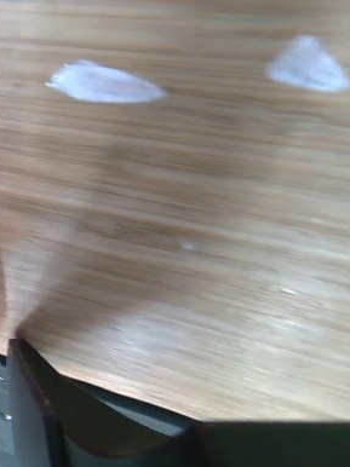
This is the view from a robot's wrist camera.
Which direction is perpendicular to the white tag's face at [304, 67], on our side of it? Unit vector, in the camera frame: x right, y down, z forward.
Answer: [-0.18, 0.63, -0.76]
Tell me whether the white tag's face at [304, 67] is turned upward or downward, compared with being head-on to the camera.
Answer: down
